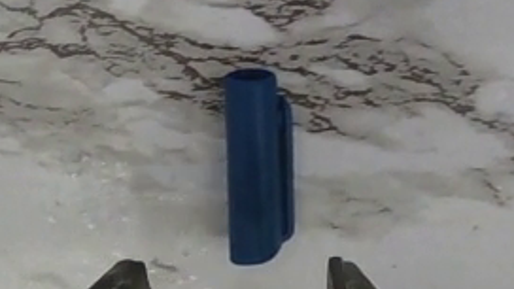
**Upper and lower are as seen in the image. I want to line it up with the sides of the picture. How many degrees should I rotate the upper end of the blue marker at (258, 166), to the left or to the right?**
Turn it 3° right

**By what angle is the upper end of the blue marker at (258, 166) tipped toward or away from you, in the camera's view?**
21° toward

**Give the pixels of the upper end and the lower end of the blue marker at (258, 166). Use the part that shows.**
(253, 69) and (264, 263)

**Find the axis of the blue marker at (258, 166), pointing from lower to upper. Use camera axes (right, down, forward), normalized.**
(-0.06, -0.94, -0.34)

